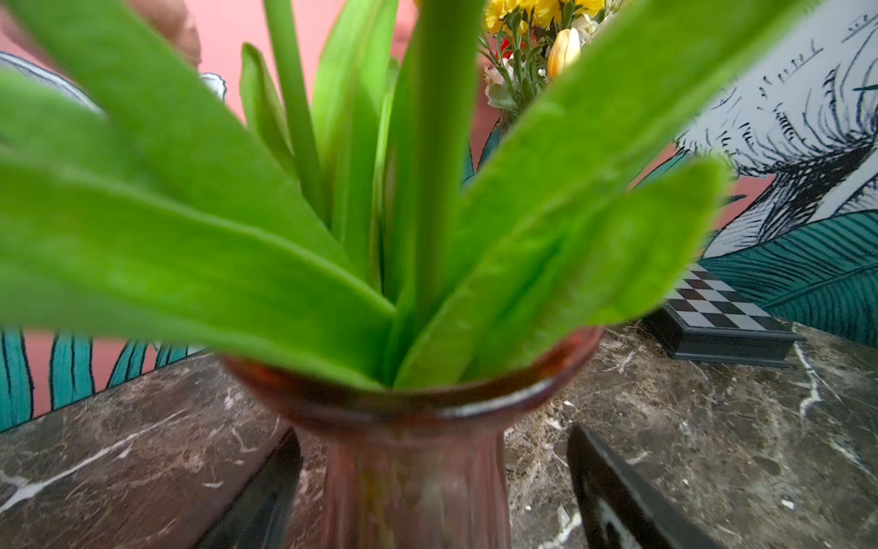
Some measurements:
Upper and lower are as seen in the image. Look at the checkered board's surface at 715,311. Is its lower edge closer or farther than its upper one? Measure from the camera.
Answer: closer
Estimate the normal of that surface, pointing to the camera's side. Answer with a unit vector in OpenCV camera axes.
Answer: [0.01, -0.88, -0.47]
